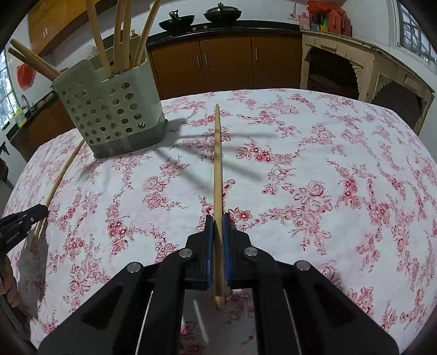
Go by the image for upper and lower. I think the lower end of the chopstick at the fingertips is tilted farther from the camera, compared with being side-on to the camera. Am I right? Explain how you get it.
Ends: lower (218,309); upper (217,104)
Axis, upper to lower (right, down, forward): x=0.01, y=0.77, z=-0.64
Result: no
